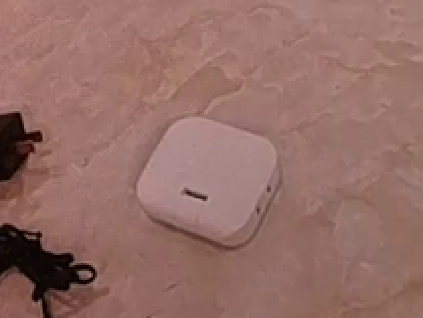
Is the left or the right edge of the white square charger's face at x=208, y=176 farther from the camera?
left
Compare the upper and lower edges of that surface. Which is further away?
upper
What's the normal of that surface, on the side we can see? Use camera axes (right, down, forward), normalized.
[-0.21, -0.51, -0.84]
